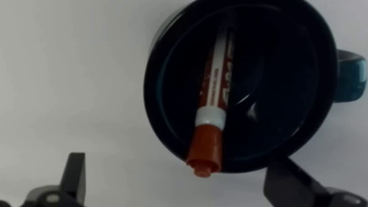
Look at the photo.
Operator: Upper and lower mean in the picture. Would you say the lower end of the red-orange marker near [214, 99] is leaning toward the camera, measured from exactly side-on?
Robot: yep
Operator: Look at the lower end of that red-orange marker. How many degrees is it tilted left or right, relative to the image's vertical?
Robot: left by 9 degrees
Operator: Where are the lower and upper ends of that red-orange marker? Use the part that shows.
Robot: [201, 176] and [227, 17]
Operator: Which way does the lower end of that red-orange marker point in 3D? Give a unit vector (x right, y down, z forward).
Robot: (-0.17, 0.85, -0.50)
